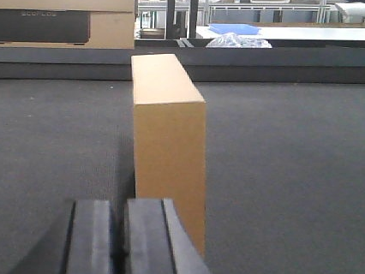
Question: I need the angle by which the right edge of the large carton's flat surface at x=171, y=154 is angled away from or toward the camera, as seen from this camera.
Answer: Away by 5 degrees.

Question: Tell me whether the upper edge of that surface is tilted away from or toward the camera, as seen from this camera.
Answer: Toward.

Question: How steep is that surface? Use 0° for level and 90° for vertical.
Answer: 89 degrees.

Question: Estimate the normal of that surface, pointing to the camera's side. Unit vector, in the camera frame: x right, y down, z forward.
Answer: (0.11, 0.34, -0.94)

